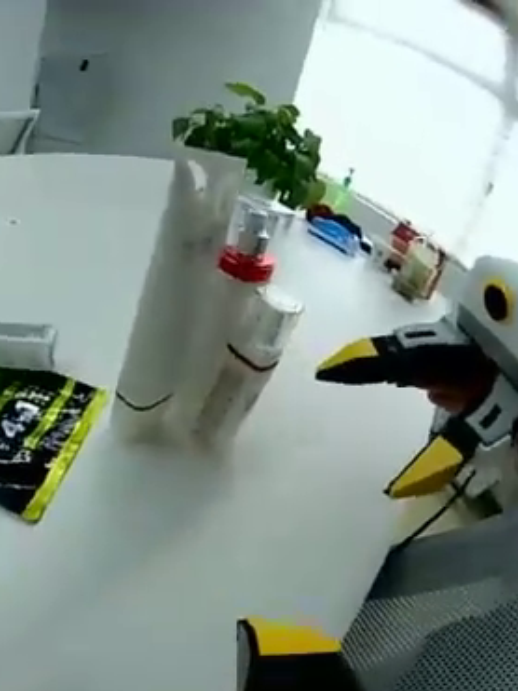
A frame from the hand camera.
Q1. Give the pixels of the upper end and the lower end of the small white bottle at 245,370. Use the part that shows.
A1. 281,293 and 206,445

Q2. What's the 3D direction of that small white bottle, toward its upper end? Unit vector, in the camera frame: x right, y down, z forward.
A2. (0.42, -0.82, -0.40)

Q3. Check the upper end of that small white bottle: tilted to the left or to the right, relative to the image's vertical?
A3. to the right

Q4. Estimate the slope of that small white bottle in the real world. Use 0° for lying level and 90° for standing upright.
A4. 86 degrees

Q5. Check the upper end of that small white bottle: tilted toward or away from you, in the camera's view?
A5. toward me

